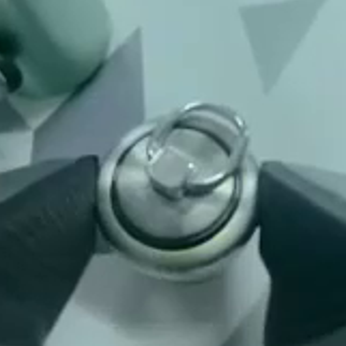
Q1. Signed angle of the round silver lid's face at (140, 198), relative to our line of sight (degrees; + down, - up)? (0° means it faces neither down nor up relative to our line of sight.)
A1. -2

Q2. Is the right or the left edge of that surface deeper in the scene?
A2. The left edge

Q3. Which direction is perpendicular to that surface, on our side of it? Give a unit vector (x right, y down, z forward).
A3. x=-0.15, y=-0.10, z=-0.98

